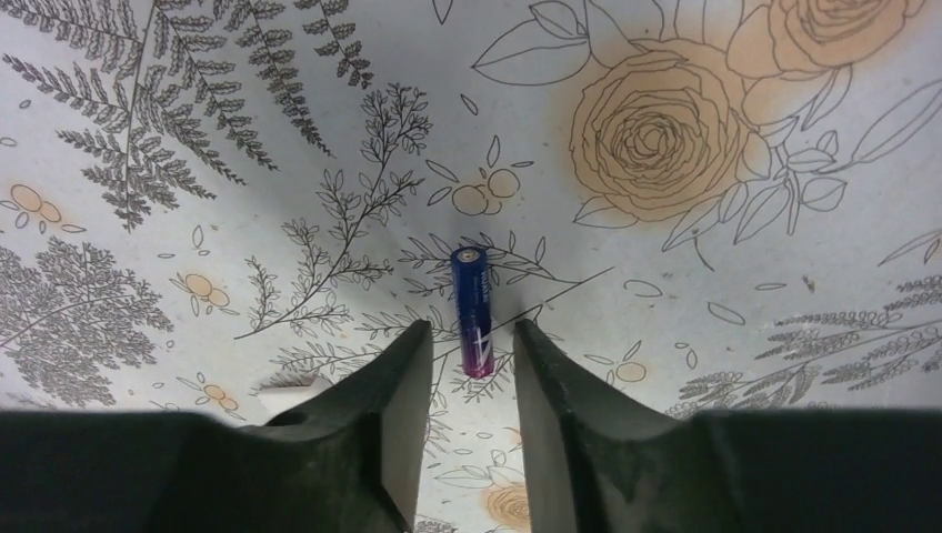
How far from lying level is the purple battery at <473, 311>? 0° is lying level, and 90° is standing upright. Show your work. Ends: lower <478, 378>; upper <468, 246>
Axis, upper to lower (right, down, forward): [0.06, 0.85, 0.52]
Up: [-0.18, 0.56, -0.81]
Result: 2°
